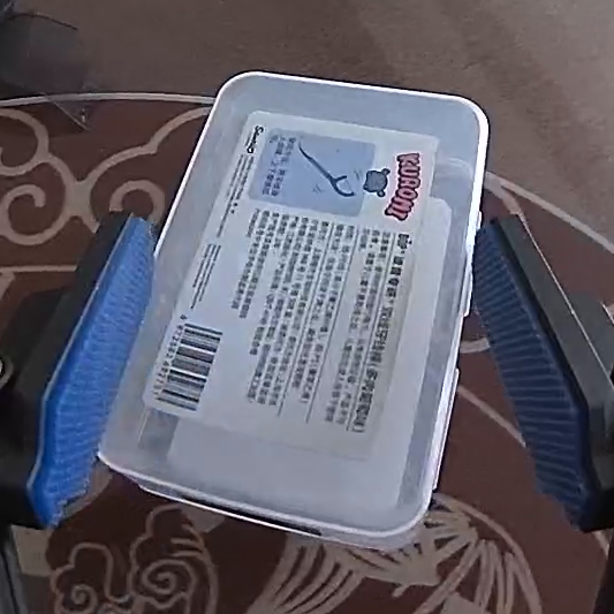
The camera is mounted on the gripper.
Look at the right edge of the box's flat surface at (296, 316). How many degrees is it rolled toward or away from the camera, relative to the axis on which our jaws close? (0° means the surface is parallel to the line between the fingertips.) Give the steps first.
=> Normal (right, down, forward): x=0.00, y=-0.34, z=-0.94
Line between the fingertips: x=1.00, y=0.00, z=0.01
Result: 0 deg
